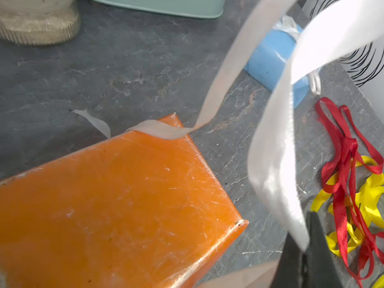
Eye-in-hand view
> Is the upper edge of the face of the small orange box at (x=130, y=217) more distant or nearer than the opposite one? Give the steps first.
Normal (right, down, forward): [0.06, -0.42, -0.90]
Result: more distant
